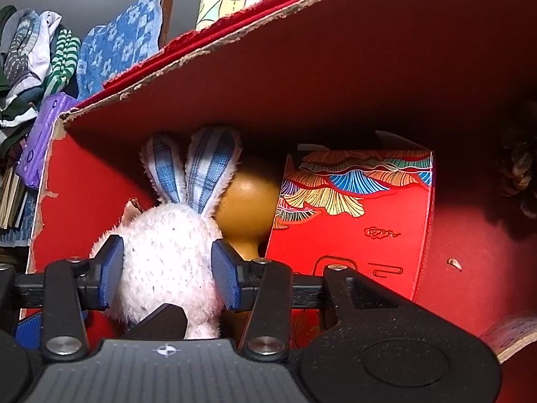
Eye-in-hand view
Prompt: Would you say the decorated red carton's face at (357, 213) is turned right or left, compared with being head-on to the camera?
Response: Left.

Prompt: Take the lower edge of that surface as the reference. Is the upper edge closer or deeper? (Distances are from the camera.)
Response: Deeper.

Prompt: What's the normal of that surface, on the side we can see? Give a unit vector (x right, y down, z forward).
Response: (-0.52, -0.25, -0.82)

